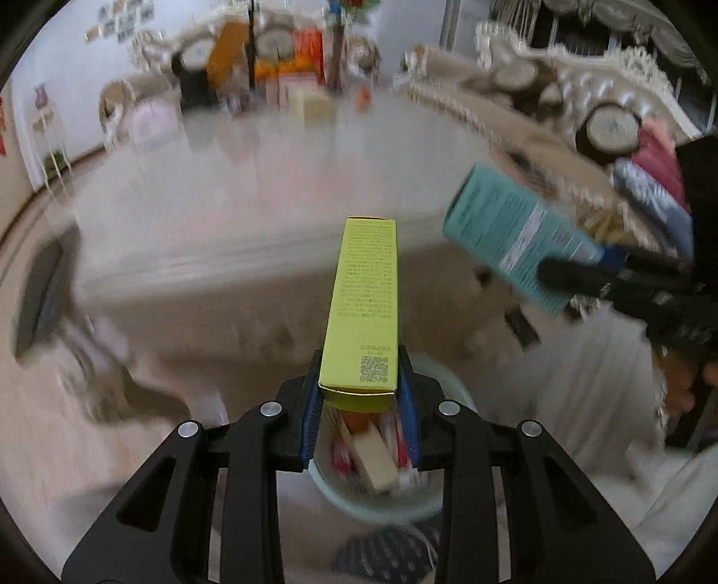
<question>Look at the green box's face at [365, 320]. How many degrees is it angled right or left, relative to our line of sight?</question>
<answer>2 deg right</answer>
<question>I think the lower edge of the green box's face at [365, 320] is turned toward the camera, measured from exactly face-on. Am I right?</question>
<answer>Yes</answer>
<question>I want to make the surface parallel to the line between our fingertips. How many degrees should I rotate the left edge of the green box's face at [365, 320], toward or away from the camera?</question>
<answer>0 deg</answer>
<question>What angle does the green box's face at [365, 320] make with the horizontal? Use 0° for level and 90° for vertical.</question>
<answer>5 deg</answer>
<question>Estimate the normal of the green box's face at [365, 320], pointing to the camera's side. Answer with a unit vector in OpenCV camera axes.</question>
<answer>(0.01, -0.61, -0.79)</answer>
